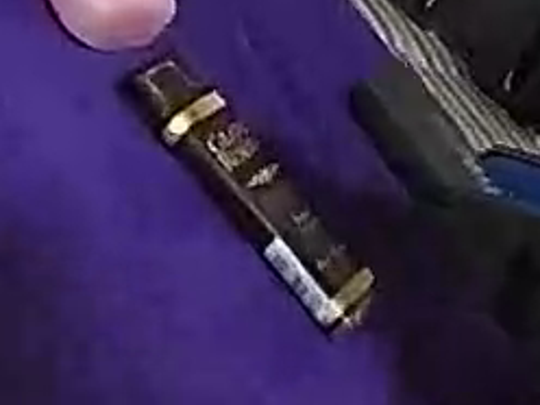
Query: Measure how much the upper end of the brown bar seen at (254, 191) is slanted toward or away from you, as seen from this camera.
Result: away by 5°
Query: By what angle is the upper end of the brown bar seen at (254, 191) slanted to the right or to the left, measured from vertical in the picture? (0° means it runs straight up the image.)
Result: left by 40°
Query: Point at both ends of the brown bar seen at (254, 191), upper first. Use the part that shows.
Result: (142, 62) and (361, 324)
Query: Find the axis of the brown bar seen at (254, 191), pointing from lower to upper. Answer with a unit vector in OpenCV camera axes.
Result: (-0.66, -0.74, 0.08)
